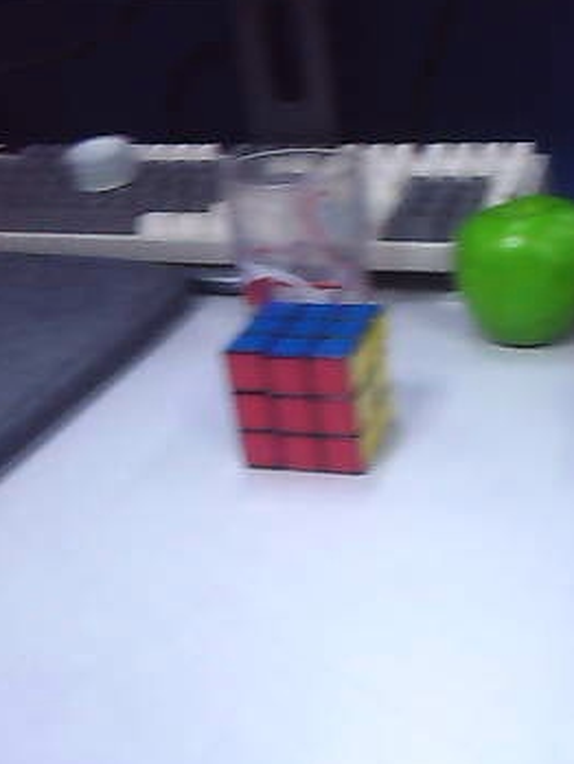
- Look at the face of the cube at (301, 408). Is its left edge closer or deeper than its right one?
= Deeper.
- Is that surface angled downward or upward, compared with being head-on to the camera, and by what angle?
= Down by 29 degrees.
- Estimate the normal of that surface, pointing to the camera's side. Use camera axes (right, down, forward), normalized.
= (-0.32, 0.44, -0.84)
